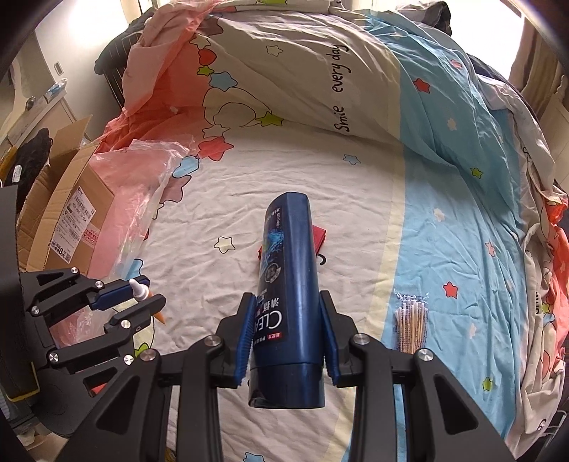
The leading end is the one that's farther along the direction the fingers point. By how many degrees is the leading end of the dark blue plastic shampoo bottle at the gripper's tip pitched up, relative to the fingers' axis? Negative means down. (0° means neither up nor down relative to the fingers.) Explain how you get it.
Ends: upper column 288, row 192; lower column 286, row 408
Axis, lower to upper (right, down, forward): x=0.01, y=-0.71, z=0.70
Fingers: x=0.00, y=-0.20, z=0.98
Result: 34
